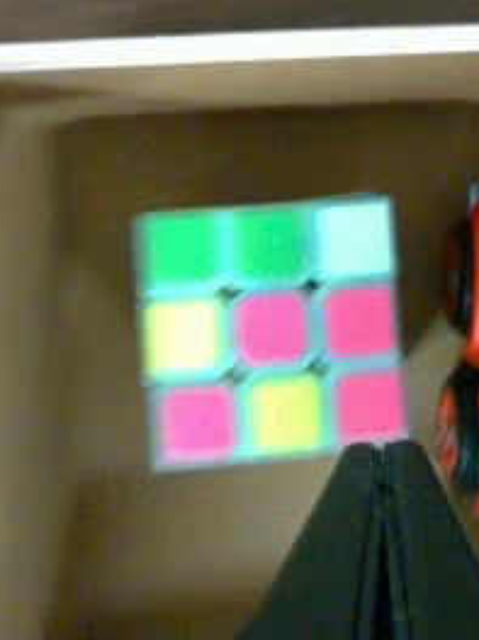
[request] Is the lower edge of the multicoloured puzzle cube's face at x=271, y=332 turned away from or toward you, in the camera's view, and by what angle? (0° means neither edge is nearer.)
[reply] 6 degrees away from me.
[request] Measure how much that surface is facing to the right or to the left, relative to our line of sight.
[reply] 6 degrees to the left.
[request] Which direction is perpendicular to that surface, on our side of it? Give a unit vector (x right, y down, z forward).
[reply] x=-0.15, y=0.08, z=-0.98
